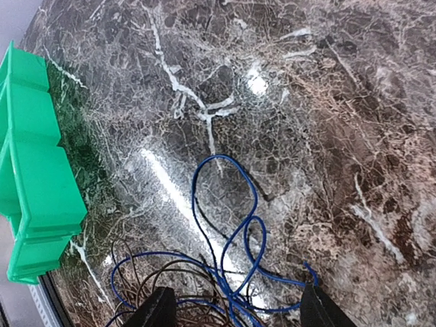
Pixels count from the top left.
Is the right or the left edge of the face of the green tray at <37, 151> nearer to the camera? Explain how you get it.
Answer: Normal (right, down, forward): [0.73, -0.66, -0.21]
Result: left
